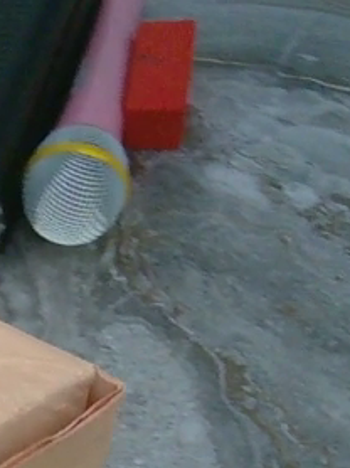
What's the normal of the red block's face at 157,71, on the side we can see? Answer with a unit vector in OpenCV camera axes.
(0.05, -0.54, -0.84)
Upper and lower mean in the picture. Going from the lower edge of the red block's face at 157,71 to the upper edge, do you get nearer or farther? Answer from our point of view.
Farther
